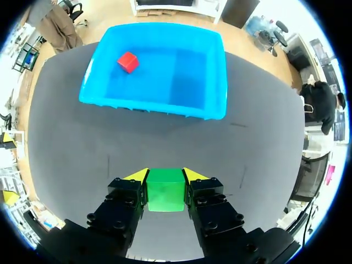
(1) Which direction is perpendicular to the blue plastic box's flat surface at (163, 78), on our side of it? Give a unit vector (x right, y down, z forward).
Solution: x=0.07, y=0.02, z=-1.00
